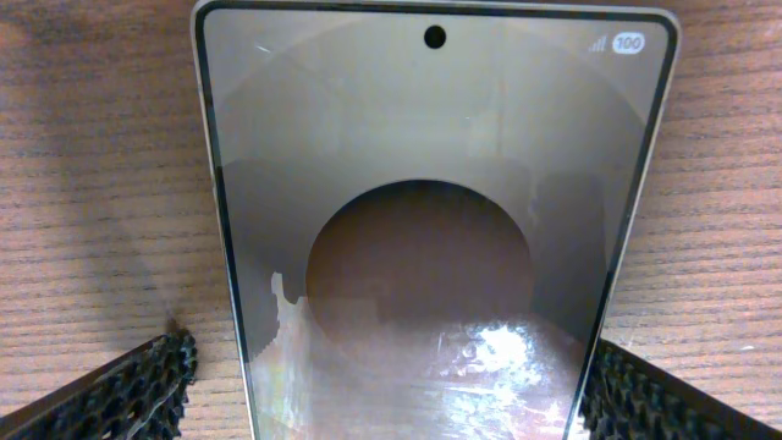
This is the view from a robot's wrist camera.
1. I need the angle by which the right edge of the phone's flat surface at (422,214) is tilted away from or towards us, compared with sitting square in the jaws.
1° away
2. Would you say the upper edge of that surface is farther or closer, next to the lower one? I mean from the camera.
closer
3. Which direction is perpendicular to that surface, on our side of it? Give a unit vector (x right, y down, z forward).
x=0.01, y=0.38, z=-0.92
